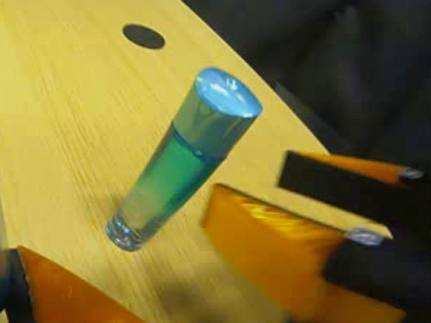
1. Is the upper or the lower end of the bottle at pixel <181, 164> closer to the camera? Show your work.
Ends: lower <116, 245>; upper <237, 78>
Axis, upper to lower (right, down, forward): [-0.44, 0.63, 0.64]
Result: the upper end
